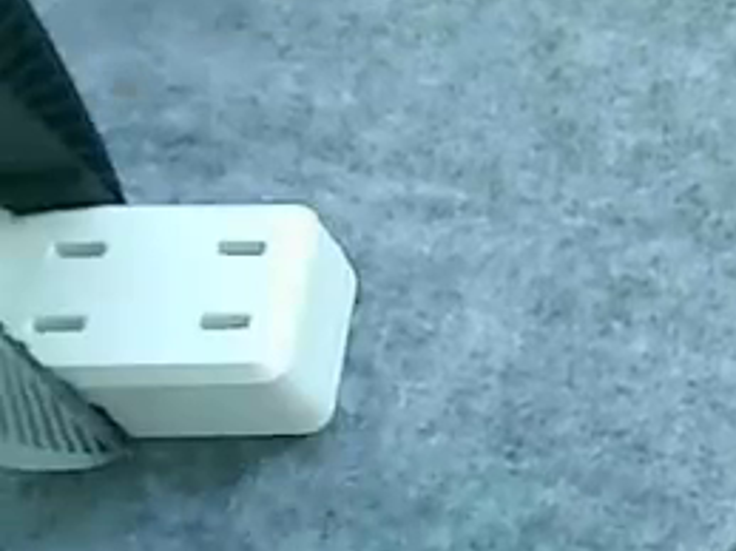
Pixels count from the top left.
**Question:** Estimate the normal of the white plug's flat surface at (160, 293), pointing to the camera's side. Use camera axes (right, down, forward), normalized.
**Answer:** (-0.25, -0.51, -0.83)

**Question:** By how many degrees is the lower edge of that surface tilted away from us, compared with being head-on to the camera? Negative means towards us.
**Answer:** -32

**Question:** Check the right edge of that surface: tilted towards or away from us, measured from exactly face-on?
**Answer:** Towards

